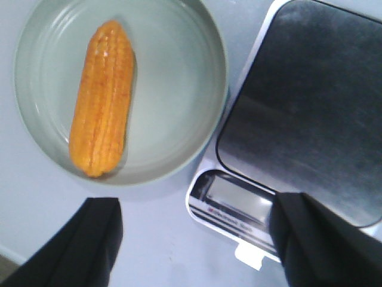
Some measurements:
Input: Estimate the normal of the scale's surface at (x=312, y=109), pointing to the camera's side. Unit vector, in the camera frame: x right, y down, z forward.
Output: x=-0.17, y=0.11, z=-0.98
